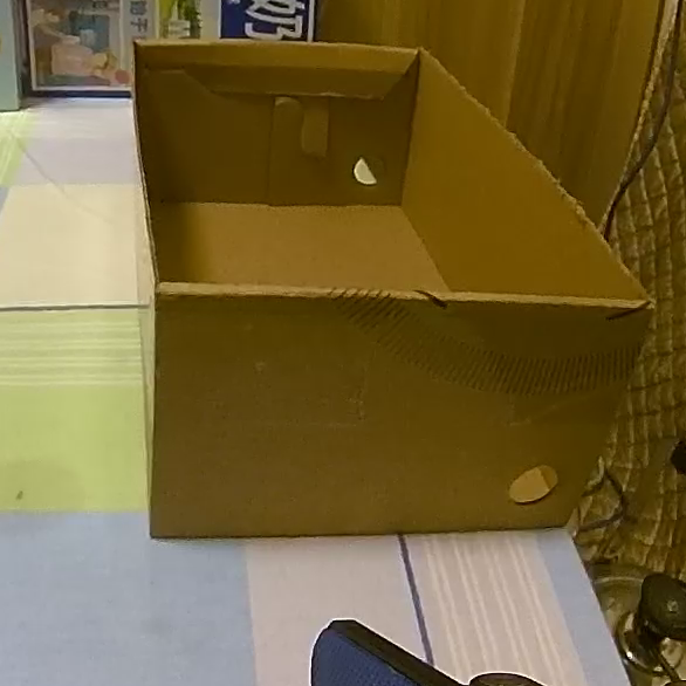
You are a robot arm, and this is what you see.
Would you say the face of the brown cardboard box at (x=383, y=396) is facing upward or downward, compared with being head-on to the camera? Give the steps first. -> Normal (right, down, forward): (0.21, 0.57, -0.80)
Result: Downward.
